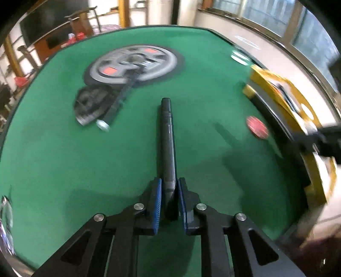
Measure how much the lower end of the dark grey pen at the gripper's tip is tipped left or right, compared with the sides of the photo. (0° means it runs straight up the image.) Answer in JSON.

{"direction": "right", "degrees": 2}

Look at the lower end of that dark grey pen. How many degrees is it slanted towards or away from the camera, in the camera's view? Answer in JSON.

{"direction": "towards", "degrees": 29}

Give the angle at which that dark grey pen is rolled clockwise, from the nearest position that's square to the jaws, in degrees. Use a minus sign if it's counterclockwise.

-3

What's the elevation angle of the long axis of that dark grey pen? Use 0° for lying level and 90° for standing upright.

2°

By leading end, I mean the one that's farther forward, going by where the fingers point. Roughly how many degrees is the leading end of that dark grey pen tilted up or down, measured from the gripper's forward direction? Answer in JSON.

{"direction": "up", "degrees": 46}

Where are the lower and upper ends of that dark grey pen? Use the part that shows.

(x=171, y=220) and (x=166, y=97)

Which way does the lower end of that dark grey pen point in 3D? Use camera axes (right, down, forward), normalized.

[0.05, 0.85, -0.53]

